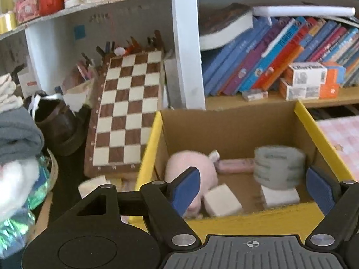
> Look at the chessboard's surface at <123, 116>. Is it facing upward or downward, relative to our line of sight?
upward
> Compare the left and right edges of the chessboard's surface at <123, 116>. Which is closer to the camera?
the right edge
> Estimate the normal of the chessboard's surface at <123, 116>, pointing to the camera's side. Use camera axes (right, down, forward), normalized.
(-0.17, -0.43, -0.89)
